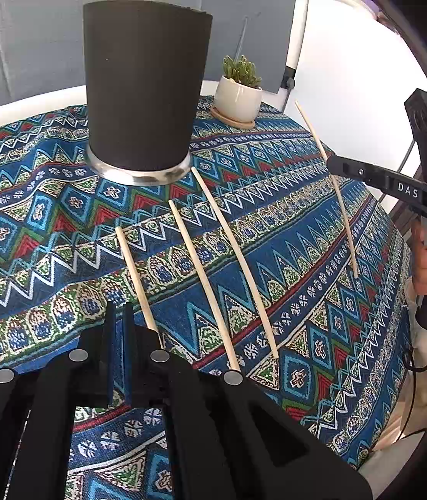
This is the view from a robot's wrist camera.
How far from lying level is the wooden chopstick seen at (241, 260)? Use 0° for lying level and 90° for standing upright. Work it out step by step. Ends: upper (192, 167); lower (277, 358)
Axis, lower to upper (right, down, forward): x=-0.37, y=-0.83, z=0.42
Up: x=0.34, y=-0.56, z=-0.75
Result: 1°
